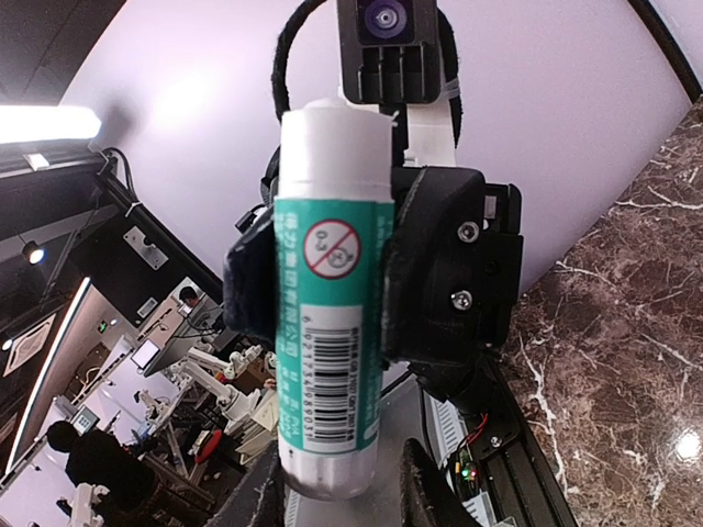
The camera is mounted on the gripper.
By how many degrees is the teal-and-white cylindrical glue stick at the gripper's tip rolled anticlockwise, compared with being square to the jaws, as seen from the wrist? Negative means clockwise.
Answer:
-3
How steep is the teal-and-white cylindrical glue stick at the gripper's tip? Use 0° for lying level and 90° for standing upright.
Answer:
42 degrees
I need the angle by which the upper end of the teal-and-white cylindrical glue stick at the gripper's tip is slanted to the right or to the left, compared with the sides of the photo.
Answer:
2 degrees right
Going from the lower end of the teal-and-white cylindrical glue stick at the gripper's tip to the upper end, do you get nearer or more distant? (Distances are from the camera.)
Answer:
nearer
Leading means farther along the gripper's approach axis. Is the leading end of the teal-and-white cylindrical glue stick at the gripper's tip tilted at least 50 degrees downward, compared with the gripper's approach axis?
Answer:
no
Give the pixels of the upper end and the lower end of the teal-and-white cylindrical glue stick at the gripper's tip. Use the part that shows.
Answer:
(338,101) and (325,499)
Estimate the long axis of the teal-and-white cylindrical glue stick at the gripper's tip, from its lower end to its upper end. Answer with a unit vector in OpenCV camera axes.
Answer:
[0.04, -0.98, -0.18]
